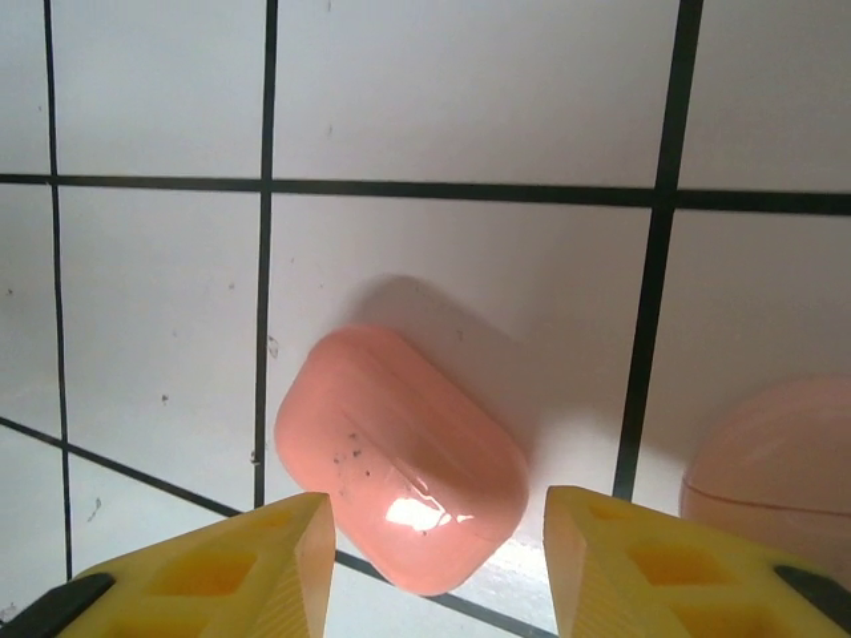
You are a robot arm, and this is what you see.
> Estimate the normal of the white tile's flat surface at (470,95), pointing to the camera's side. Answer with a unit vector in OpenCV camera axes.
(-0.44, 0.10, -0.89)
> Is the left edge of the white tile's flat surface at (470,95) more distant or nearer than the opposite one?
More distant.
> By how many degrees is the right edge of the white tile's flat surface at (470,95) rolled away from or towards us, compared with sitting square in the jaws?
26° towards.
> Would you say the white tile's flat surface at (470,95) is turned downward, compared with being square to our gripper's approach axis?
No.
